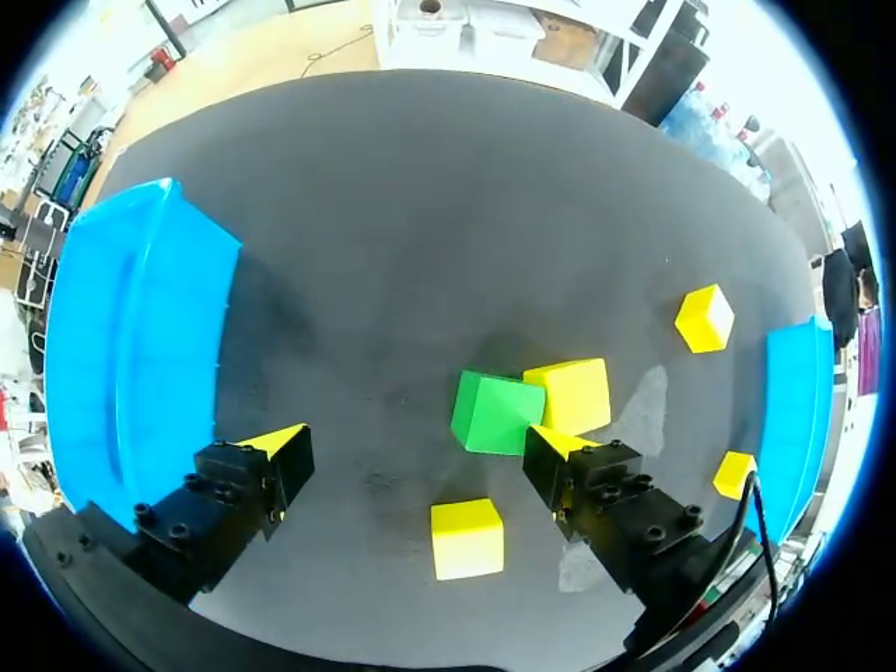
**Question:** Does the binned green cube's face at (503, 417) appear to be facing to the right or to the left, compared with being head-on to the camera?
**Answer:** Right

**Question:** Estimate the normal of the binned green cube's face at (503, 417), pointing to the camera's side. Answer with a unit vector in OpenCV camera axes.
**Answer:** x=0.08, y=-0.08, z=-0.99

